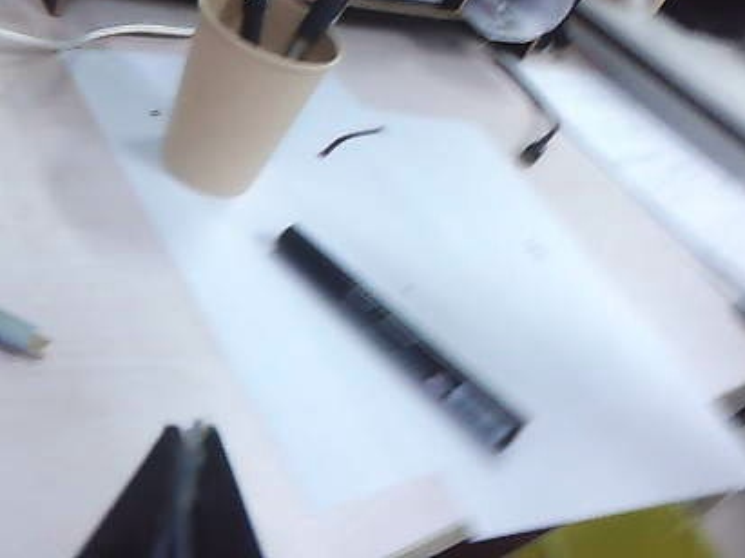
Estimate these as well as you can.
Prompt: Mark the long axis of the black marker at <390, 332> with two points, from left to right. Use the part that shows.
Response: <281, 234> and <510, 441>

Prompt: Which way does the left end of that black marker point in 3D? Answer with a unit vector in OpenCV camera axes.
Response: (-0.74, -0.65, 0.17)

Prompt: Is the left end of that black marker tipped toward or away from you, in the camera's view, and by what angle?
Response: 7 deg away

